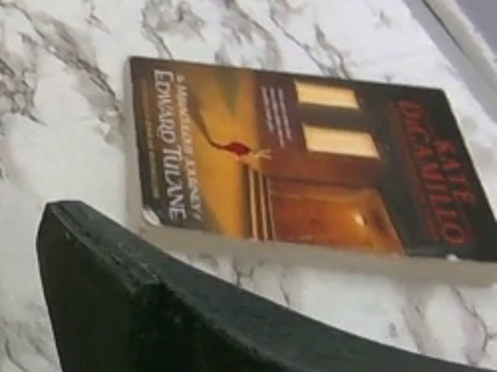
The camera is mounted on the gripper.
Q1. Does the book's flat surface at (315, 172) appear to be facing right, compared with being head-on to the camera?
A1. Yes

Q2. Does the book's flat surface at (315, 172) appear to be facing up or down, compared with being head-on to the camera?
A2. Up

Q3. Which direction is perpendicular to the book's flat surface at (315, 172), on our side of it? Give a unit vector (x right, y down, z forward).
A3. [0.36, -0.54, -0.76]

